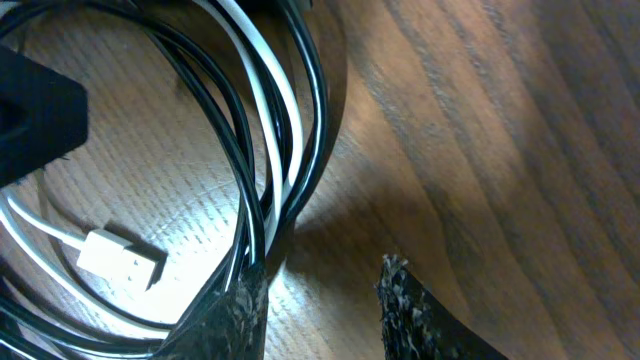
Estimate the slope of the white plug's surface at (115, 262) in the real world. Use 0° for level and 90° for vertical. 1 degree.
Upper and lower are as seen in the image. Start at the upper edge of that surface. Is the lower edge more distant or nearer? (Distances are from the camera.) More distant.
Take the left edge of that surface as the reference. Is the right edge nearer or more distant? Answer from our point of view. Nearer.
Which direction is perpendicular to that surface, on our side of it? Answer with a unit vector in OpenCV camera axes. x=-0.12, y=0.11, z=-0.99
